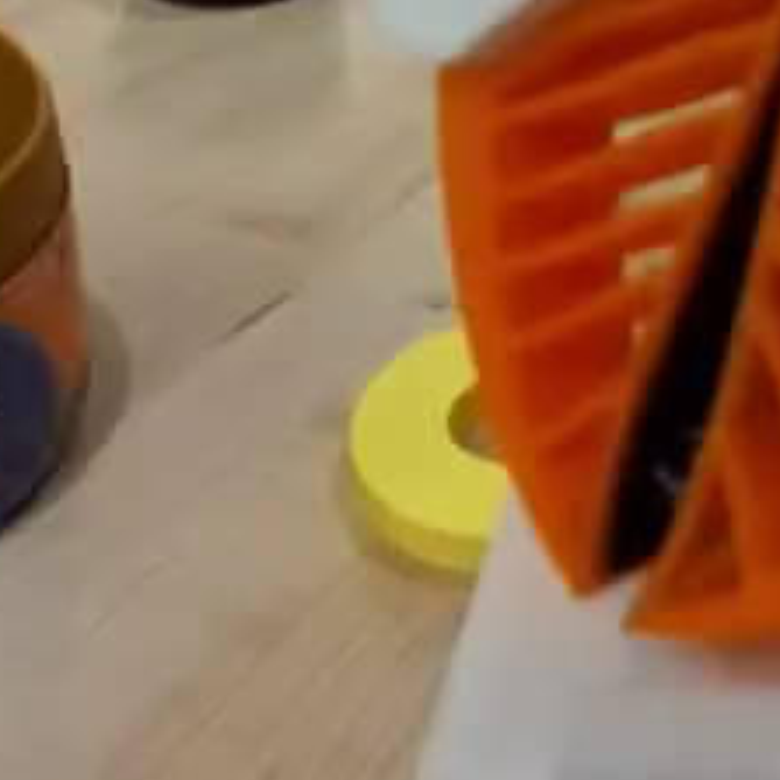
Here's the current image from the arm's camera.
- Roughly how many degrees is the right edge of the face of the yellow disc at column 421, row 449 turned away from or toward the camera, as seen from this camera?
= Toward by 7°
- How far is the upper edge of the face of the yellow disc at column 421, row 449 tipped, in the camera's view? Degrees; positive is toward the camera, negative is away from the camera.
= -44
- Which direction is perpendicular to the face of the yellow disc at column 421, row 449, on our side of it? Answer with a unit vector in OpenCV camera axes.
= [-0.10, -0.73, -0.68]
